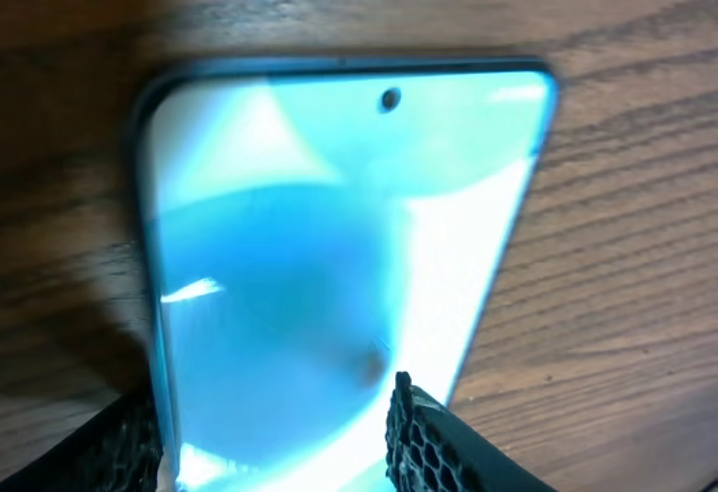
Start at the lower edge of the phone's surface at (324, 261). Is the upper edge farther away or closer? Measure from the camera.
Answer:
closer
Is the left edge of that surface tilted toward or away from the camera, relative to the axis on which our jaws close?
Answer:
toward
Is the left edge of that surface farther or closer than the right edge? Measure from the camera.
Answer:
closer
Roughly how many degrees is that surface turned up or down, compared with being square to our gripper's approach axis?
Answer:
5 degrees down
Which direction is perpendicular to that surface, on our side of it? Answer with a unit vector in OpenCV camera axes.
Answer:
(0.46, 0.49, -0.74)
